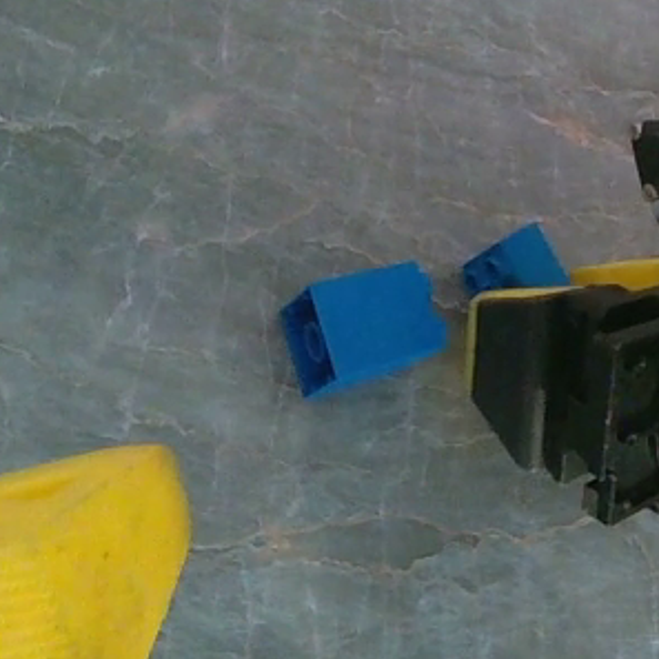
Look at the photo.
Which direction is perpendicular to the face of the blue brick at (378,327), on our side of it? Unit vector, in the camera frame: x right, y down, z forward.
x=0.30, y=-0.24, z=-0.92
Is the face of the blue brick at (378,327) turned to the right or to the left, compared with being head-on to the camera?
Right.
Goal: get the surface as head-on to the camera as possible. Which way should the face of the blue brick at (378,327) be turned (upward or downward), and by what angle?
Turn it down by 15°.
